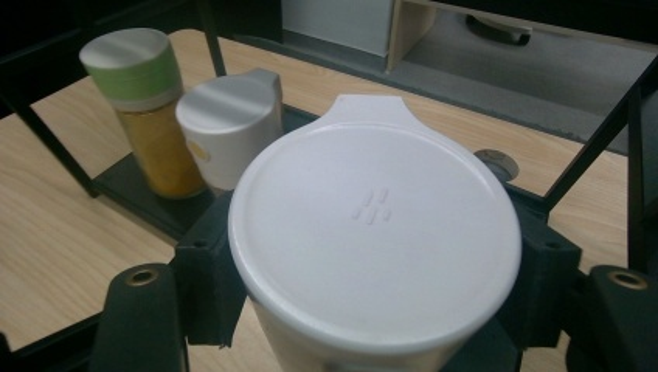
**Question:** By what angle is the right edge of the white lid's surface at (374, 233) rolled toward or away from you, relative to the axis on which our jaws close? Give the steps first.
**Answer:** Normal (right, down, forward): x=-0.03, y=-0.69, z=-0.72
Line between the fingertips: x=1.00, y=0.01, z=0.01
Result: toward by 2 deg

